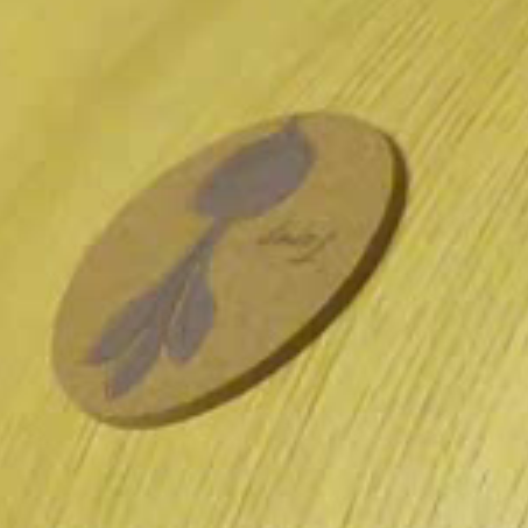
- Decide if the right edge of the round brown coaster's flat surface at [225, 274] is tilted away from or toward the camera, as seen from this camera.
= Toward
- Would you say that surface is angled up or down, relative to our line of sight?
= Up
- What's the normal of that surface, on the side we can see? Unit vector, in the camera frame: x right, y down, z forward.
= (-0.51, -0.60, -0.62)
